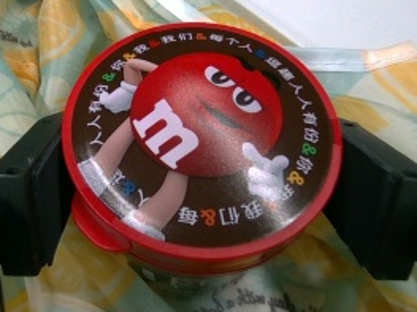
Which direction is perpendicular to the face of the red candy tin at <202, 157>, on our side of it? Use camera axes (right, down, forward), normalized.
[0.10, -0.38, -0.92]
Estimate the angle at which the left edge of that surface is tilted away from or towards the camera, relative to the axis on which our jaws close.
2 degrees away from the camera.
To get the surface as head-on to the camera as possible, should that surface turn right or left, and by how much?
Turn it 5 degrees left.
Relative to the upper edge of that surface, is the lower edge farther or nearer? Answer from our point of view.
Nearer.
